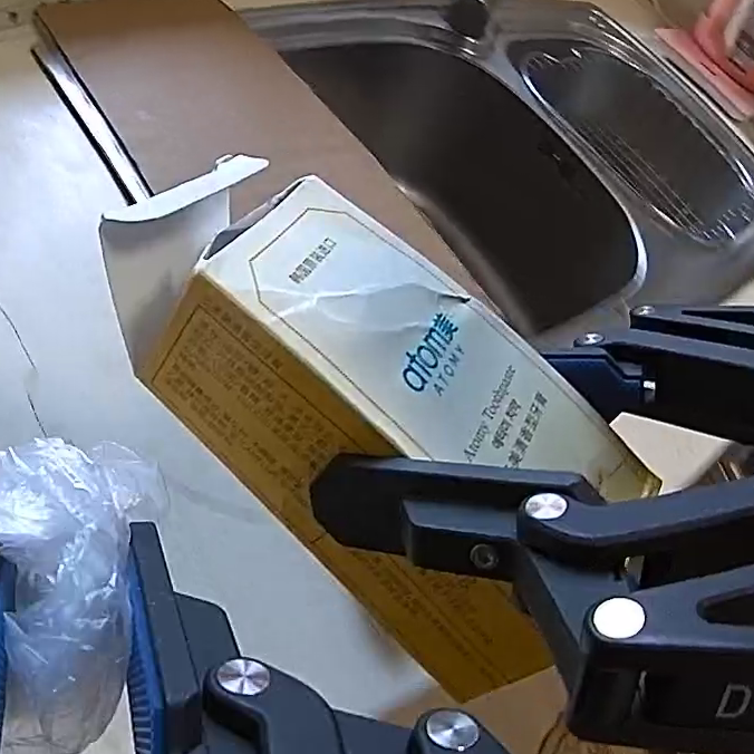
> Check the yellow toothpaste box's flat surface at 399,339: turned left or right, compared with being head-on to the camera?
right
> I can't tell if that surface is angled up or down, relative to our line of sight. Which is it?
up
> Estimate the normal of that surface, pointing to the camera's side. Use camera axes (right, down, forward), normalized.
(0.48, -0.48, -0.74)
